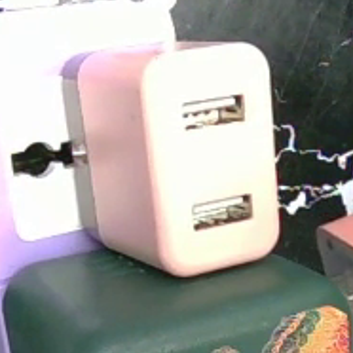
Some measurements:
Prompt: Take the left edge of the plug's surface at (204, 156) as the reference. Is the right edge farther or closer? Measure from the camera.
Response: farther

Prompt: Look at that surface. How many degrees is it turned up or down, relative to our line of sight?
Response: down by 5 deg

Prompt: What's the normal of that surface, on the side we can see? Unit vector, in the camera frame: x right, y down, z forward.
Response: (0.43, 0.09, -0.90)

